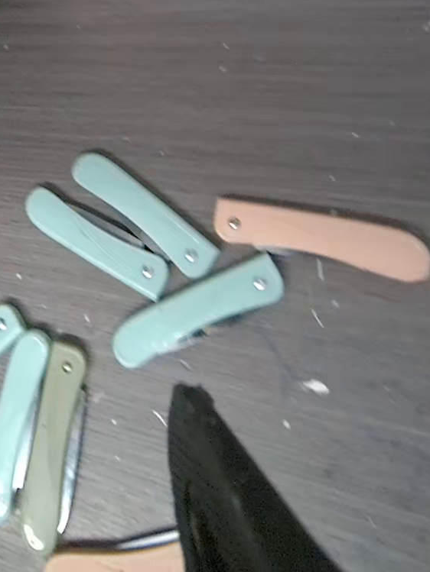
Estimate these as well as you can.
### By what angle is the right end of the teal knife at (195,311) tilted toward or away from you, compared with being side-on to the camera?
8 deg toward.

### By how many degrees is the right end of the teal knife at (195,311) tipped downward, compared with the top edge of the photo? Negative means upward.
-27

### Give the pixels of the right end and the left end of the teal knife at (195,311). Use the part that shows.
(277,269) and (114,353)

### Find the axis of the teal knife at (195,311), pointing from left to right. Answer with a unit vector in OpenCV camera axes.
[0.89, -0.46, -0.09]

